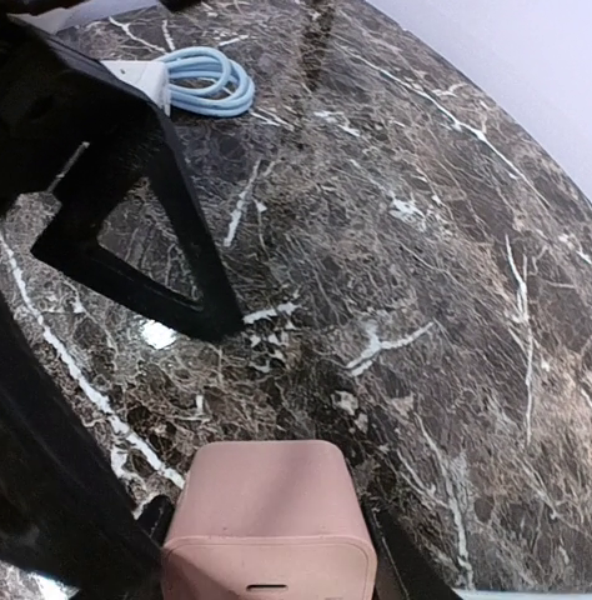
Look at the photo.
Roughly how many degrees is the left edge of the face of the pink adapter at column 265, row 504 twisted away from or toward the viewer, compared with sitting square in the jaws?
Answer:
0°.
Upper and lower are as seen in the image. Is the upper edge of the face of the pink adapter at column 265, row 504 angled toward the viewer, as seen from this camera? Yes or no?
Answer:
No.
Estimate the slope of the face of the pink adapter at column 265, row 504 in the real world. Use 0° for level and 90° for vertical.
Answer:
56°.
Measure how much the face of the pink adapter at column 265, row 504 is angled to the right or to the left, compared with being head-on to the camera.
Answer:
To the left by 2°.
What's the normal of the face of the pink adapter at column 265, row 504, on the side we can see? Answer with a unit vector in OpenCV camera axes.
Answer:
x=-0.01, y=-0.99, z=-0.12
